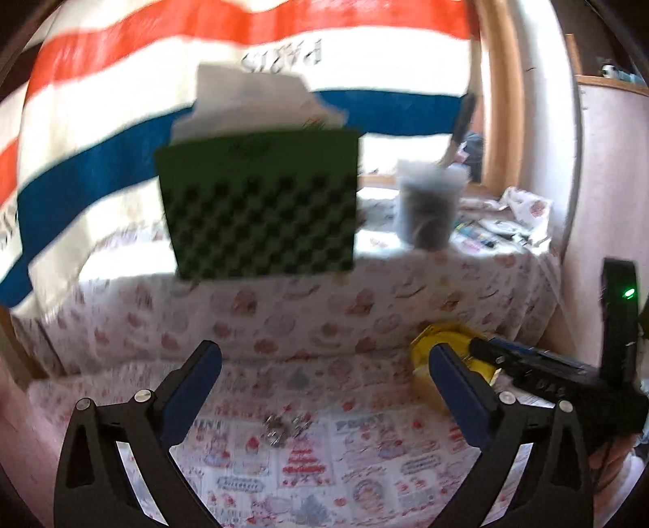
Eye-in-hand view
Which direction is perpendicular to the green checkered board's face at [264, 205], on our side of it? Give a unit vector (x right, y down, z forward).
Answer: x=0.14, y=0.49, z=-0.86
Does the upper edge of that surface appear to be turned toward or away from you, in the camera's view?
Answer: Toward me
